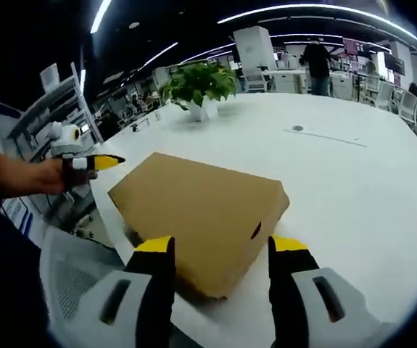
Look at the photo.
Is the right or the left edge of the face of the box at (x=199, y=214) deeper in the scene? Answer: left
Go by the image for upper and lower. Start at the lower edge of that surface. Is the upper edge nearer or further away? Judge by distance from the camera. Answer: further away
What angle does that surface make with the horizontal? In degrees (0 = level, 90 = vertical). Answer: 2°
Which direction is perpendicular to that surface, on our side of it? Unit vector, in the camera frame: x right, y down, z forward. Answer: (-0.28, -0.73, -0.62)
